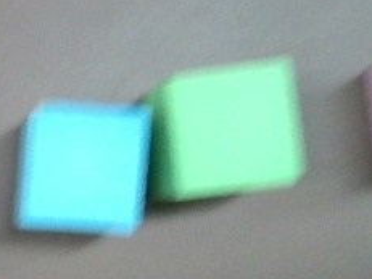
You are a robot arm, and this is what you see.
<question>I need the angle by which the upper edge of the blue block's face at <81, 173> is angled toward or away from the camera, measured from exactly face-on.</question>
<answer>4° away.</answer>
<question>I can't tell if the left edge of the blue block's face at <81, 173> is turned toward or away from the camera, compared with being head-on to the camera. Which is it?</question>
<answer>Toward.</answer>
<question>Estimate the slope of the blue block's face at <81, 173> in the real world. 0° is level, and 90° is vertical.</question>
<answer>2°.</answer>
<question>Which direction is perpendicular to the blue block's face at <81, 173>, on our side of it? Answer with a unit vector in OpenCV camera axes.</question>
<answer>[0.29, -0.12, -0.95]</answer>
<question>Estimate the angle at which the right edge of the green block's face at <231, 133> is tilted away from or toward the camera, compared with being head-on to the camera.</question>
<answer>22° away.</answer>
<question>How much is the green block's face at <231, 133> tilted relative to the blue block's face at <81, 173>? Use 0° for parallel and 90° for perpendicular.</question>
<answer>1°.</answer>
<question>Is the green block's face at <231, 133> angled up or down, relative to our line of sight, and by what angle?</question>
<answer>8° up.</answer>
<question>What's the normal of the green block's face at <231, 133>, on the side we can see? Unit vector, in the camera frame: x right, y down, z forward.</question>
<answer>[0.31, -0.12, -0.94]</answer>
